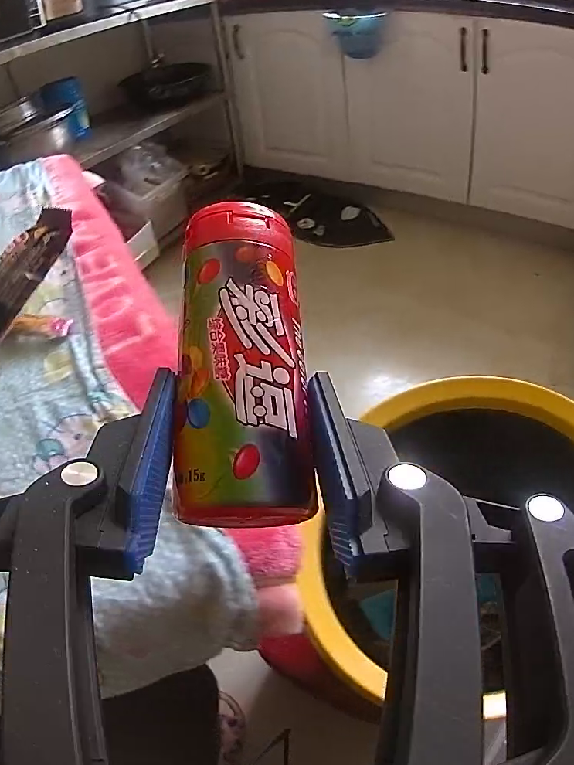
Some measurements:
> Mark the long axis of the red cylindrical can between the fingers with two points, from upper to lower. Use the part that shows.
(243, 201) and (243, 526)
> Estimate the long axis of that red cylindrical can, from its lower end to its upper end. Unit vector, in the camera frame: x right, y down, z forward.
[-0.05, -0.92, 0.39]
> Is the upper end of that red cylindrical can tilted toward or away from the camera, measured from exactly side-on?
away from the camera
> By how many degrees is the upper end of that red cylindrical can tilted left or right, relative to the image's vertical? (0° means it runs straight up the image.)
0°
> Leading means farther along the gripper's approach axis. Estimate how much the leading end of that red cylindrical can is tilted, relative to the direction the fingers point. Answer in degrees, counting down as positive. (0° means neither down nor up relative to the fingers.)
-38
